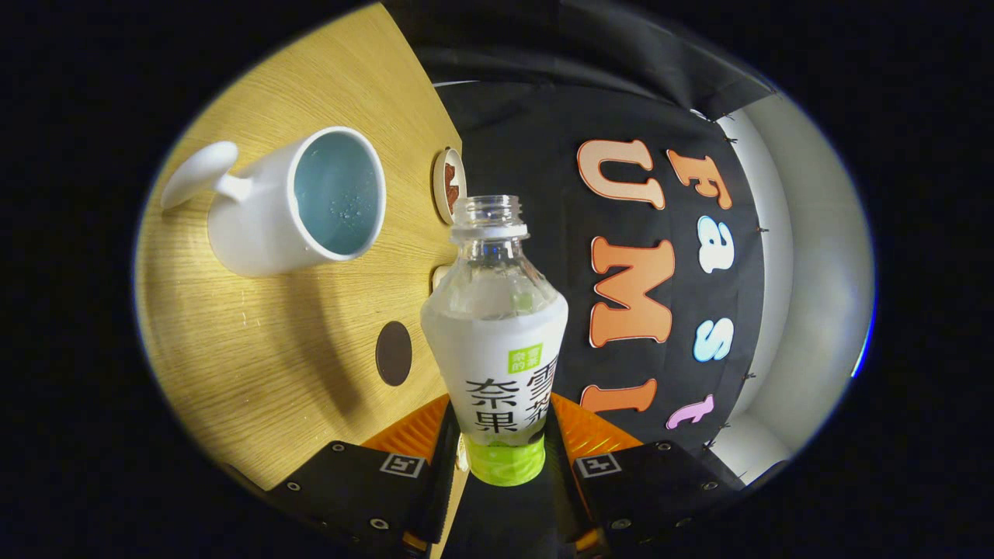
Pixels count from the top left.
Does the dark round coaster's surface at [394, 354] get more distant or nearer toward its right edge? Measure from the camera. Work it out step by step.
Normal (right, down, forward): [0.99, -0.05, -0.12]
Result: more distant
